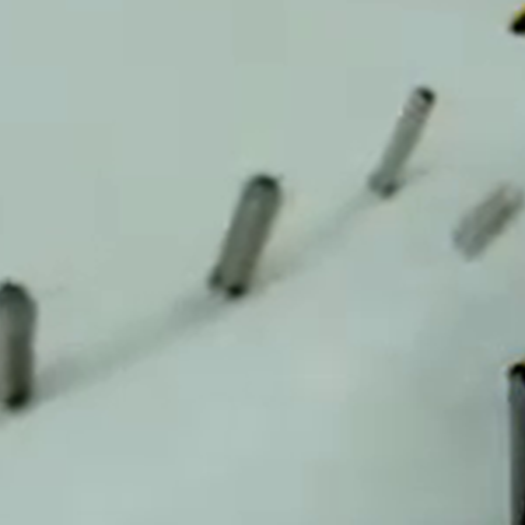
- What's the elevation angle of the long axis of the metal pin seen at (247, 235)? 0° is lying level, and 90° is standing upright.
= 89 degrees
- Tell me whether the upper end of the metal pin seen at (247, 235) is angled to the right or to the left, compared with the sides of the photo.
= right
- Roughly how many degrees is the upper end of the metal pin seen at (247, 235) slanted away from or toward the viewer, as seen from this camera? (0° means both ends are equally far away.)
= toward by 46 degrees
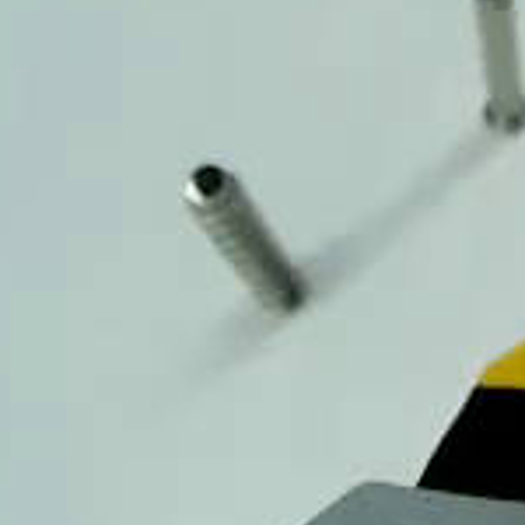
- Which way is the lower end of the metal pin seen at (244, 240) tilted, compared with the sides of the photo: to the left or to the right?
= right
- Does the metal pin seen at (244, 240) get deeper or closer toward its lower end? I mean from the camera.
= deeper
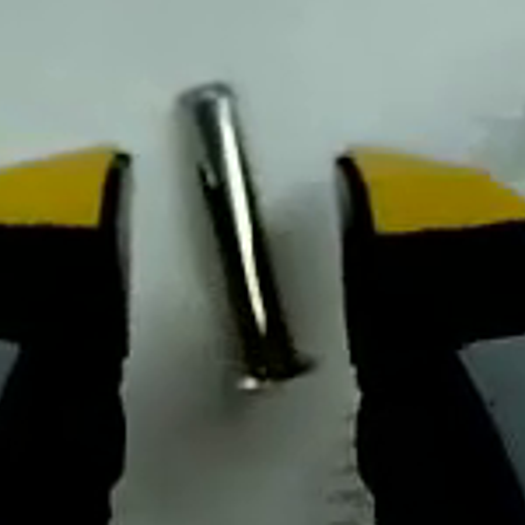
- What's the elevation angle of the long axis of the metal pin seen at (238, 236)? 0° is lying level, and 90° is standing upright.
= 6 degrees
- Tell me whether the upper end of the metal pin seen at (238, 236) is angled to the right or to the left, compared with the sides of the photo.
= left
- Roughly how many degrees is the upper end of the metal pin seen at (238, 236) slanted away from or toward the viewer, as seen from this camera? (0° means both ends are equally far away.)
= away by 11 degrees
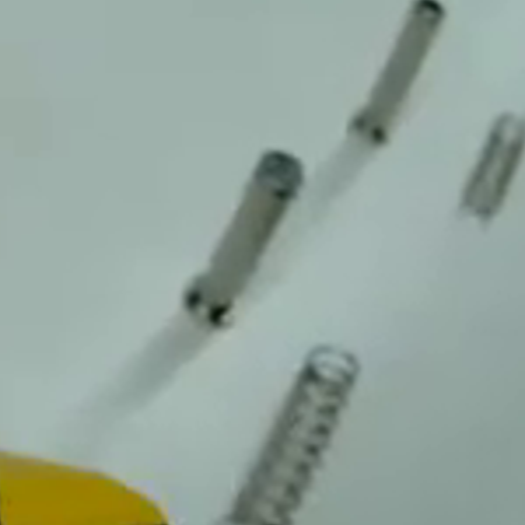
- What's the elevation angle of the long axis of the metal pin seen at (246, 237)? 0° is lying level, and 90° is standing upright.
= 89 degrees
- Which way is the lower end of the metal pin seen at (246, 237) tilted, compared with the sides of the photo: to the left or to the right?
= left
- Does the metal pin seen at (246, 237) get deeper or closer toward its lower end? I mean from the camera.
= deeper
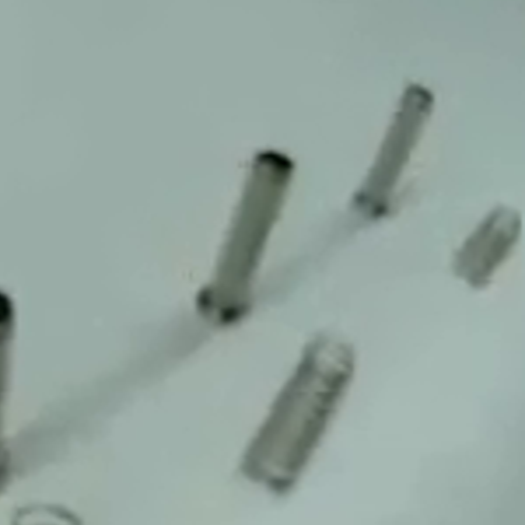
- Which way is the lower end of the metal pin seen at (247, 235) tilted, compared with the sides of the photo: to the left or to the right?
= left
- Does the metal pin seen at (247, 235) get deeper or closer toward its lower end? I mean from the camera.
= deeper
